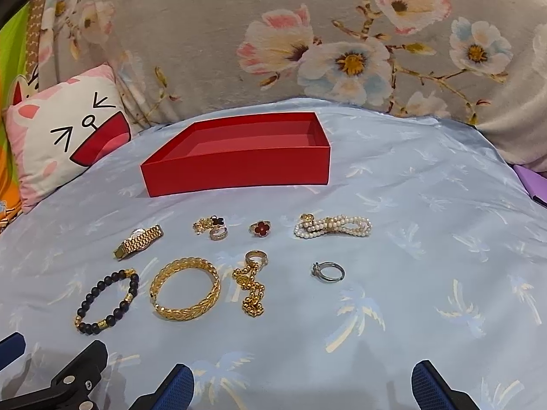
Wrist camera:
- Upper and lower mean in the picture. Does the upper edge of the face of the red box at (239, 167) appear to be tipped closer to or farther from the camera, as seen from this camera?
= closer
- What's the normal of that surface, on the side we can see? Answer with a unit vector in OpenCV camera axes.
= (-0.05, 0.47, -0.88)
